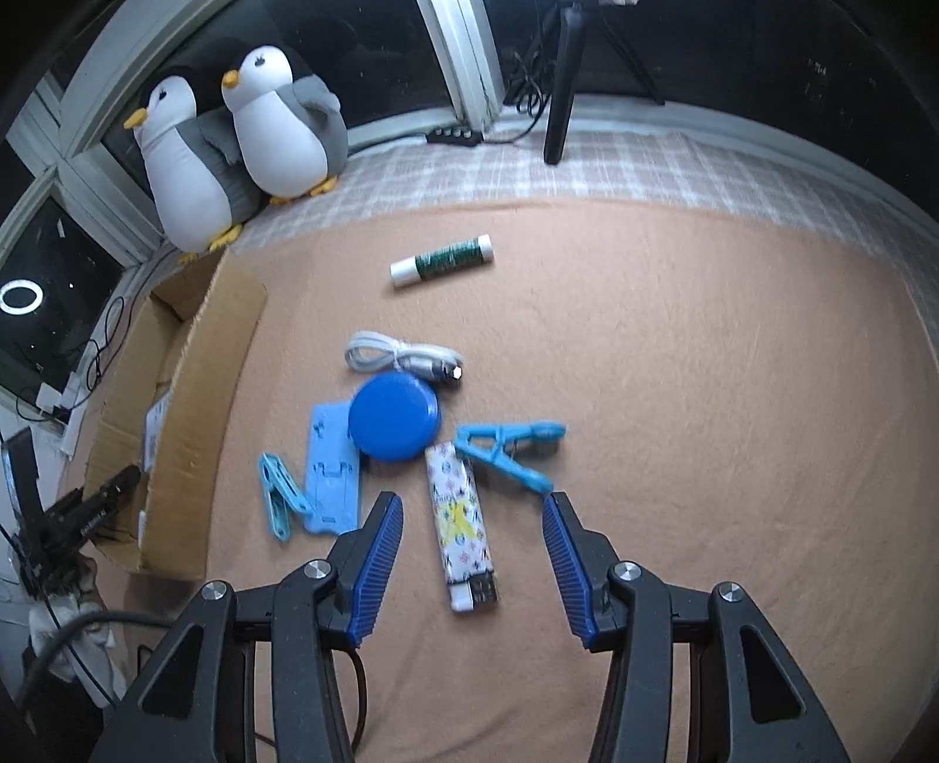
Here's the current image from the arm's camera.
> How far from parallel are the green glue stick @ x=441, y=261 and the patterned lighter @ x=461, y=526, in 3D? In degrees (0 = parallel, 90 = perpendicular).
90 degrees.
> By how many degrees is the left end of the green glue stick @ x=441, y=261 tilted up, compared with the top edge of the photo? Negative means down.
-17
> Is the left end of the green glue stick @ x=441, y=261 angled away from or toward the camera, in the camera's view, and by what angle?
Away from the camera by 5 degrees.
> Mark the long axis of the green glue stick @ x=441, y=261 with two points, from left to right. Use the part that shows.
x=391, y=278 and x=492, y=247
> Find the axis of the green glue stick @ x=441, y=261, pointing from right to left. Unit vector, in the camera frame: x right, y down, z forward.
[-0.96, 0.26, 0.11]
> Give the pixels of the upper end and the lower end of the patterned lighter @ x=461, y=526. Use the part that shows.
x=446, y=442 and x=476, y=609
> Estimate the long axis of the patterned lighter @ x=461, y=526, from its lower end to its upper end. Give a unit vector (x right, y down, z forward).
[-0.17, -0.87, 0.47]
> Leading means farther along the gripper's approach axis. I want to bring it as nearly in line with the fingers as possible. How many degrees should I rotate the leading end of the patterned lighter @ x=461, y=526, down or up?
Turn it down by 51 degrees.
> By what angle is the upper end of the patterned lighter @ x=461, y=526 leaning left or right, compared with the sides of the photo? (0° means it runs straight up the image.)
Left by 10 degrees.
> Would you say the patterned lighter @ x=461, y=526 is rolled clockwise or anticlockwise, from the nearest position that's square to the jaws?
Anticlockwise.
